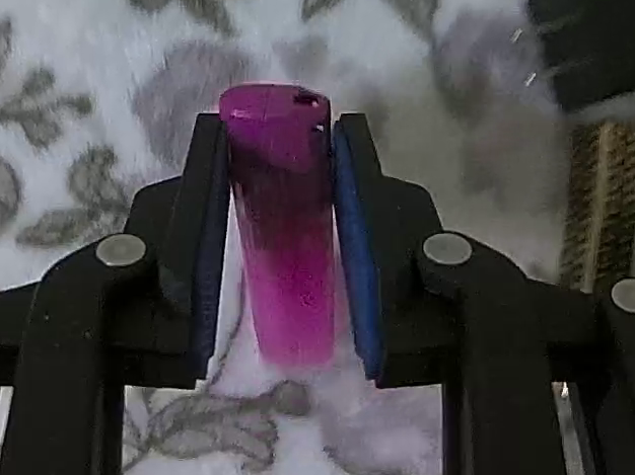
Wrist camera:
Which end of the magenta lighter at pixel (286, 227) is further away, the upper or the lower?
The lower end

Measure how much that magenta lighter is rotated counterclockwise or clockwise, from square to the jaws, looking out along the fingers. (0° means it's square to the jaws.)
Counterclockwise by 5°

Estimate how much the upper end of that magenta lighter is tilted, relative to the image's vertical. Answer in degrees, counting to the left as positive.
5

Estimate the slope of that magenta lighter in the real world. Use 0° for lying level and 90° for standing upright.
31°

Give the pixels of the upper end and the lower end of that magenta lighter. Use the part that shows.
(274, 82) and (298, 370)

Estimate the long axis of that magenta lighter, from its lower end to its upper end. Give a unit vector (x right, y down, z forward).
x=-0.05, y=-0.80, z=-0.60

